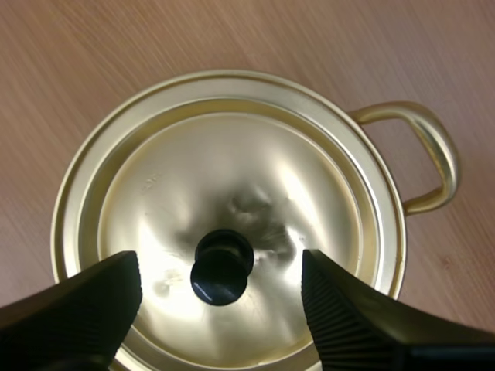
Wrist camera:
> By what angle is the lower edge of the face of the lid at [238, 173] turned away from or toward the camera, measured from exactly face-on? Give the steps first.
Normal (right, down, forward): [-0.06, 0.08, -1.00]
Result: Away from the camera by 2°.
